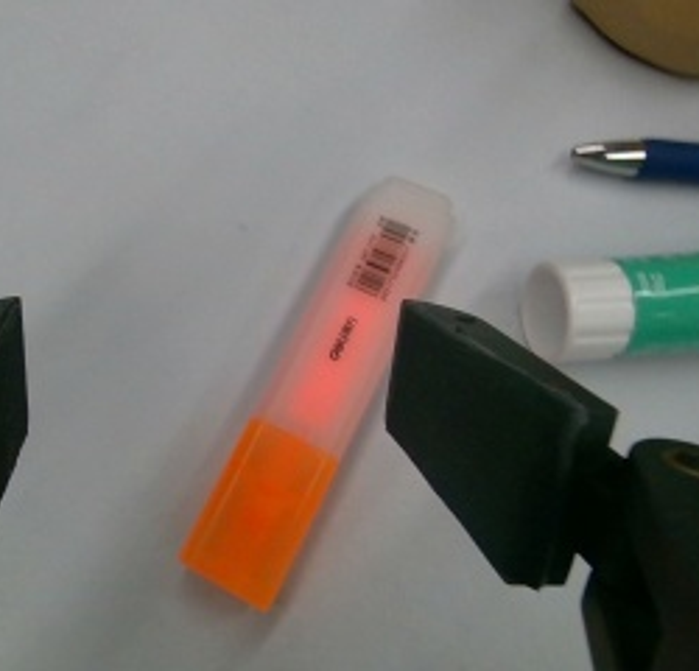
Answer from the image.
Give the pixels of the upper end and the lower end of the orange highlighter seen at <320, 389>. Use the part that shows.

<418, 185> and <222, 588>

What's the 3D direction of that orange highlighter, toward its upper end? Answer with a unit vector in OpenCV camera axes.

(0.39, -0.85, 0.36)

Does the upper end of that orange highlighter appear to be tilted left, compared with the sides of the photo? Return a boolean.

false

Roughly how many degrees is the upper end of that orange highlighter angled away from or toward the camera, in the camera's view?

away by 18 deg

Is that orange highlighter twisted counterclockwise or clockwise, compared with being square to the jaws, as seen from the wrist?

clockwise

